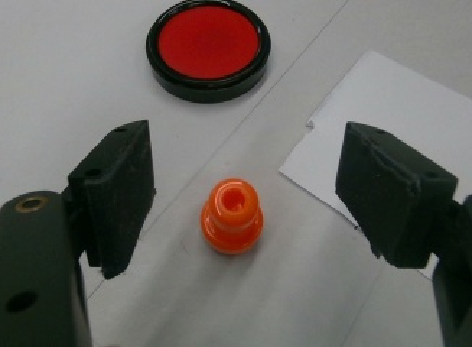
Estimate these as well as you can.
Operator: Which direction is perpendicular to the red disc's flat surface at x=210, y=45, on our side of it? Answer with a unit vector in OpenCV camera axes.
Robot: [0.04, -0.40, -0.92]
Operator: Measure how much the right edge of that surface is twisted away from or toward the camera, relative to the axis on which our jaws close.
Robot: 0 degrees.
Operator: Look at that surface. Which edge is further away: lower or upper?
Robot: The upper edge.
